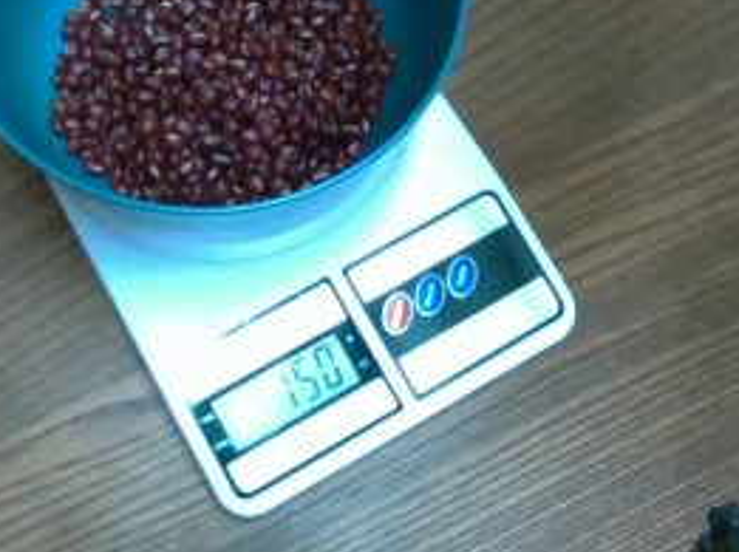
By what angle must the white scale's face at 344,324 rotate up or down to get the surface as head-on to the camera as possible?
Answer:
turn it 8 degrees down
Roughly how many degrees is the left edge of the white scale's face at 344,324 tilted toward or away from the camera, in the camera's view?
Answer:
8 degrees toward the camera
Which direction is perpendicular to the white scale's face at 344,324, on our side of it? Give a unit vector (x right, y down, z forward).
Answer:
[0.17, -0.19, -0.97]
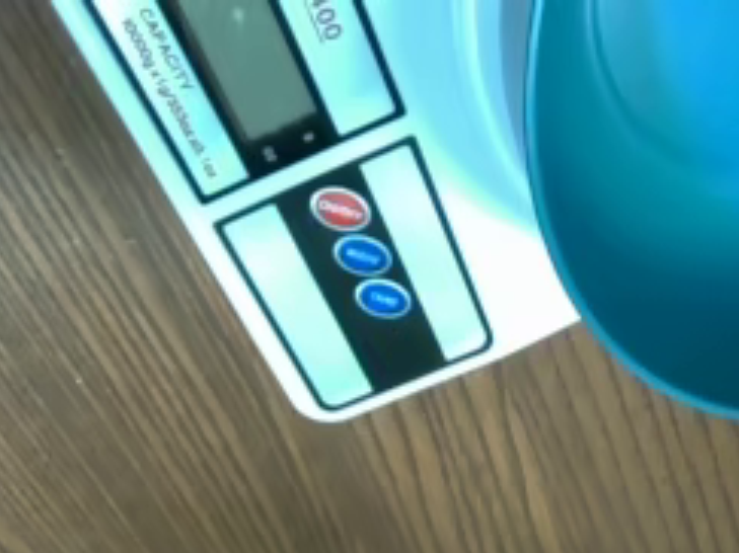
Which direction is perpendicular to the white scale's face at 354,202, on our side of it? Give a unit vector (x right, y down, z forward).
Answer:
[0.10, 0.48, -0.87]
